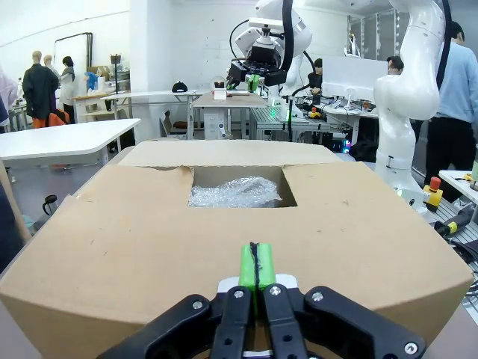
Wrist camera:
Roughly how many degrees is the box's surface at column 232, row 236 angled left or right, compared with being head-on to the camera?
Right by 1 degree
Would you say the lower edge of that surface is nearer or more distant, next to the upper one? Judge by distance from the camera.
Nearer
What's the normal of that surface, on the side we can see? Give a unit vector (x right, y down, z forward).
(0.02, -0.92, -0.38)
